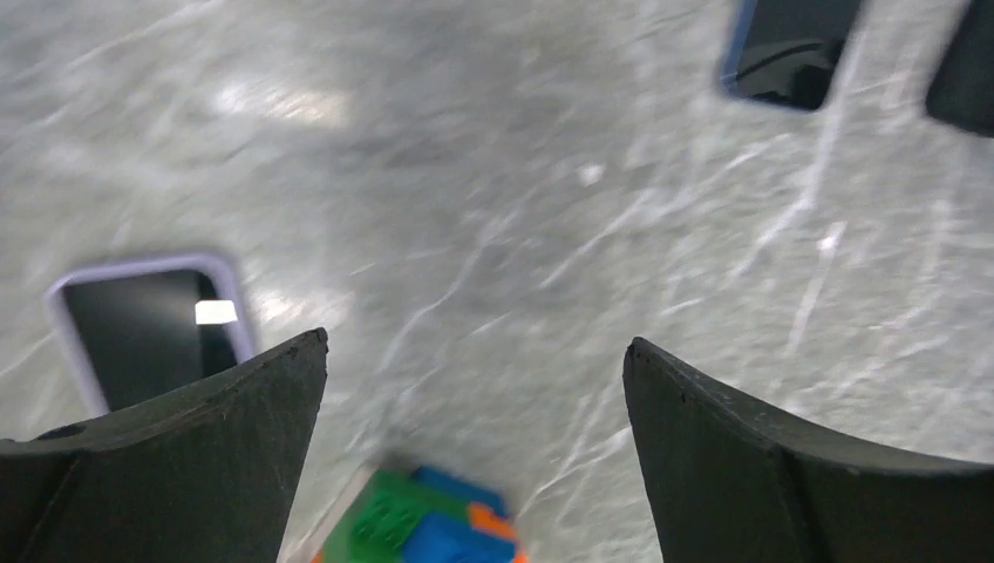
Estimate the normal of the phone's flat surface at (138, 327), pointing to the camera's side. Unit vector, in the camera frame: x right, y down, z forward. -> [0.29, 0.31, -0.91]
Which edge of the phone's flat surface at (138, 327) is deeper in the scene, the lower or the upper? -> The lower edge.
